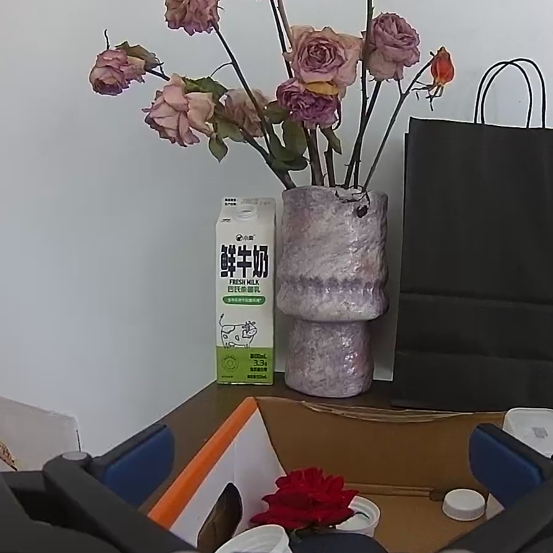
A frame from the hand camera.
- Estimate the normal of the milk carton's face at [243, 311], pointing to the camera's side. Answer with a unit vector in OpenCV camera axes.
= [-0.06, 0.06, -1.00]
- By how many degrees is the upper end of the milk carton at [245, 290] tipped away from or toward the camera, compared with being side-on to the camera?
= 5 deg toward the camera
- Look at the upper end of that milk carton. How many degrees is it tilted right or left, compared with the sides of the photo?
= 0 deg
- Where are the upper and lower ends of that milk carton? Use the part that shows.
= [247, 197] and [245, 383]
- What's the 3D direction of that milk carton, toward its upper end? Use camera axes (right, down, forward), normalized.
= [0.02, -1.00, -0.06]
